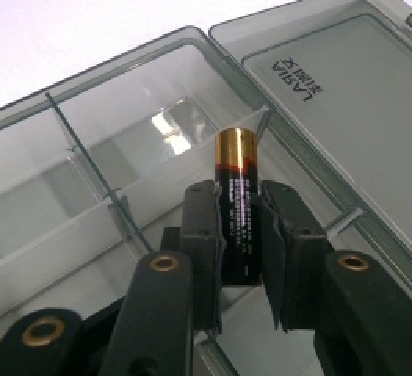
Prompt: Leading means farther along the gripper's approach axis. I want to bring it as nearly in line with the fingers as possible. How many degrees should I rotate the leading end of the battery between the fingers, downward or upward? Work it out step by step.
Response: Ends: upper (x=231, y=128); lower (x=245, y=284)
Axis, lower to upper (right, down, forward): x=-0.07, y=-0.98, z=0.20
Fingers: x=0.00, y=-0.31, z=0.95
Result: turn it downward by 60 degrees

